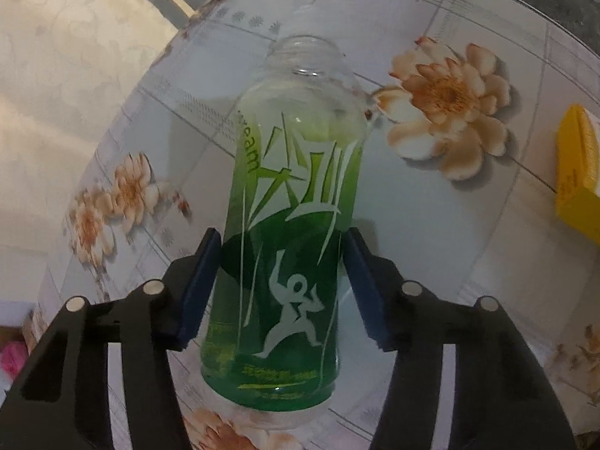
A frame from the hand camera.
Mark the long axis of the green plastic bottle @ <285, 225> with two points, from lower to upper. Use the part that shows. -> <262, 410> and <305, 36>
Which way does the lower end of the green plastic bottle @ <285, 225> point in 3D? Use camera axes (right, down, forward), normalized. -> (-0.10, 0.99, -0.08)
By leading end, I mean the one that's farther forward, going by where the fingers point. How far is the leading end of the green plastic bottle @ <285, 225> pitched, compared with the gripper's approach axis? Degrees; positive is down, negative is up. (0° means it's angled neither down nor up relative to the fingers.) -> -59
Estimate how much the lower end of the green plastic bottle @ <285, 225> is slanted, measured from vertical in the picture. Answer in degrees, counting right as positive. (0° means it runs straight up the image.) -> -7
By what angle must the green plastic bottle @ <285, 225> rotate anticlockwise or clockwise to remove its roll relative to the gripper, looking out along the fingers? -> Turn it anticlockwise by 8°
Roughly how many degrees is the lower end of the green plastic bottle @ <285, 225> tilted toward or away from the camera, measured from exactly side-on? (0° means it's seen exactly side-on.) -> Toward the camera by 7°
